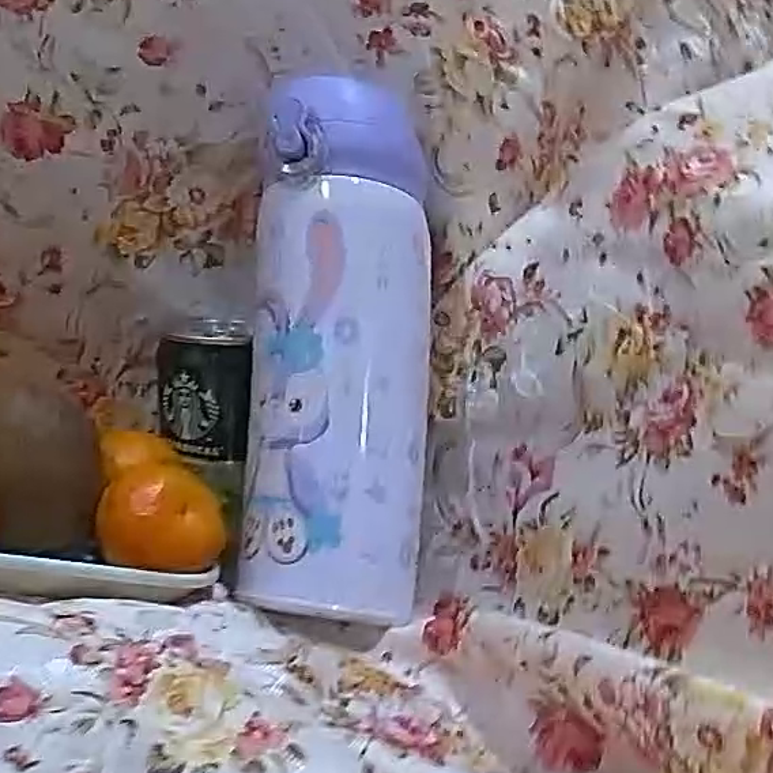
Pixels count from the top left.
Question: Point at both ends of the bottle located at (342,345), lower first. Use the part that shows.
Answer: (320,617) and (339,75)

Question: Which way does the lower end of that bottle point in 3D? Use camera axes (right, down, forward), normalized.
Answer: [-0.08, 0.98, -0.18]

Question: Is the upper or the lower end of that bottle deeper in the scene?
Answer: Upper.

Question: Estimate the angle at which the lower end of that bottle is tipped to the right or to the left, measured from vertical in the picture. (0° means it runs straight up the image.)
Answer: Left by 2 degrees.

